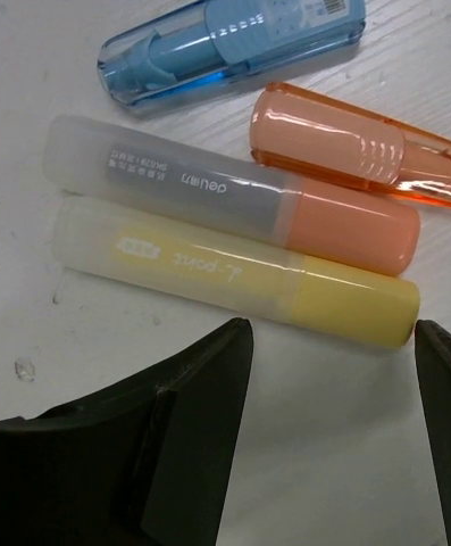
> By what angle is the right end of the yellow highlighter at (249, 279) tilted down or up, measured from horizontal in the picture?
14 degrees down.
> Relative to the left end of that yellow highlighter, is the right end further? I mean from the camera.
Nope.
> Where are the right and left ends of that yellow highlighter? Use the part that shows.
(415, 321) and (54, 228)
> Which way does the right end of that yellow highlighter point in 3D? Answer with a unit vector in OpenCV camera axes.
(0.95, 0.25, -0.18)
